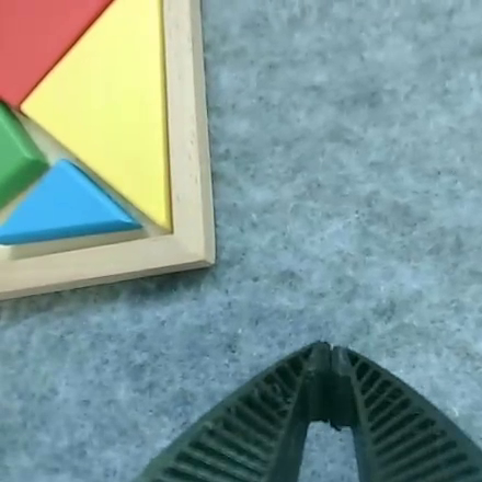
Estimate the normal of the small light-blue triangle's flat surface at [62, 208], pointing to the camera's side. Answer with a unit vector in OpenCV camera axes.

(-0.35, -0.21, -0.91)

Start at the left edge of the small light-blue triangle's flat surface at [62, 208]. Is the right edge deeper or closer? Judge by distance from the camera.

closer

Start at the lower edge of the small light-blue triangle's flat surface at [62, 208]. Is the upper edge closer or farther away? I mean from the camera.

farther away

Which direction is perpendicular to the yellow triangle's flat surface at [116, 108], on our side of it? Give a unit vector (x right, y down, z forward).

(-0.34, -0.23, -0.91)

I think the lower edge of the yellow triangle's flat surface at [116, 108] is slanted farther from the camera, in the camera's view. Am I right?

no

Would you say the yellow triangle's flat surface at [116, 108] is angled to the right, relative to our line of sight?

no

